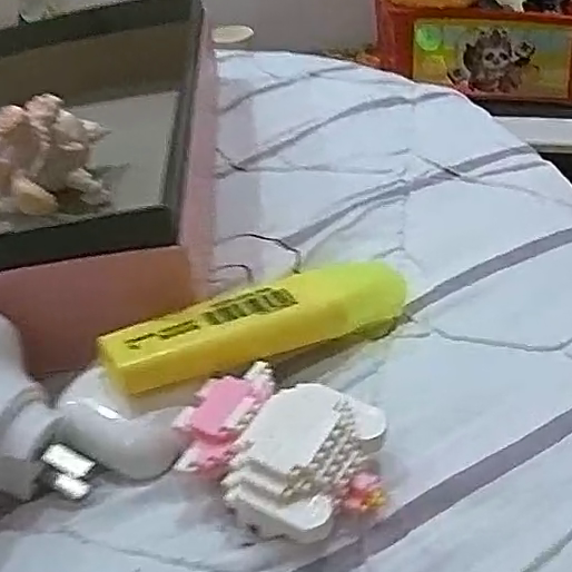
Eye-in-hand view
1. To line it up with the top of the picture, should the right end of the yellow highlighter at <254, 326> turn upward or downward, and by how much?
turn it 17° down
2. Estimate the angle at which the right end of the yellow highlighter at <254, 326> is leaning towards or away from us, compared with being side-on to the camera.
23° away
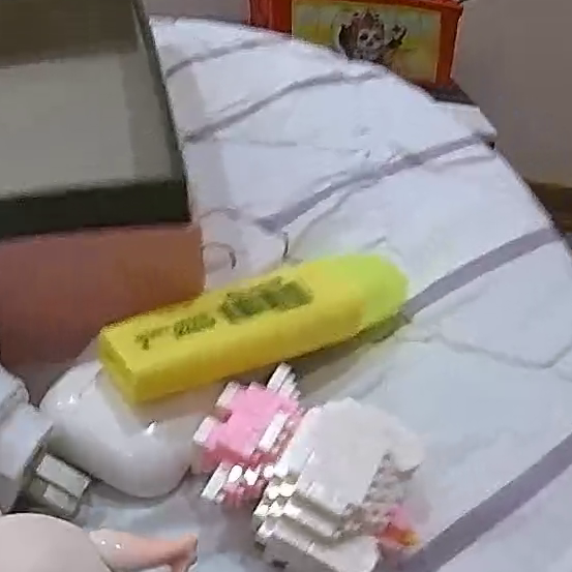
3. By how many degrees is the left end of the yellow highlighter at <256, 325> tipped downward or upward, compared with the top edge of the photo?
18° down
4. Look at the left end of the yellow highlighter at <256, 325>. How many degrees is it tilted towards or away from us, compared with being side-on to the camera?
35° towards
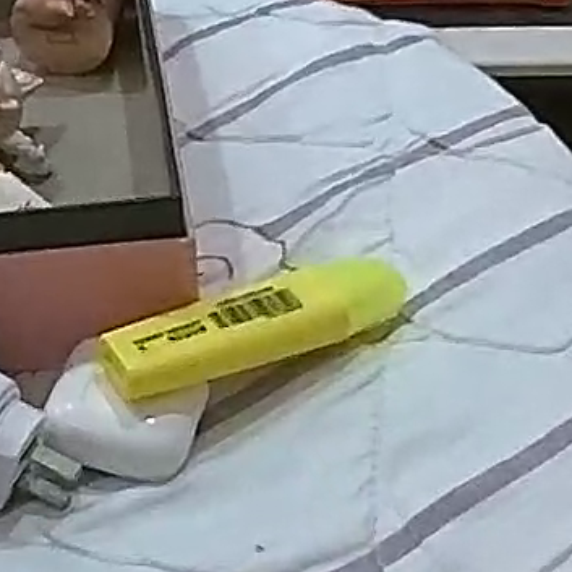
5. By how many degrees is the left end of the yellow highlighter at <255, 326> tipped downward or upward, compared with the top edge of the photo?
18° down
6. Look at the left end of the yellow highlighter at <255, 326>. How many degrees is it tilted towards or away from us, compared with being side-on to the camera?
31° towards
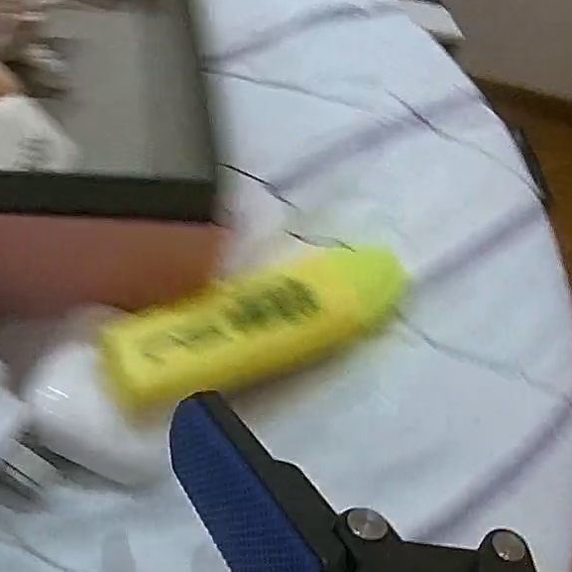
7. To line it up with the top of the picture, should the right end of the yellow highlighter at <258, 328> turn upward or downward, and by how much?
turn it 20° down
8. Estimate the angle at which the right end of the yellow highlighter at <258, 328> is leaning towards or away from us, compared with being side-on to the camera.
37° away
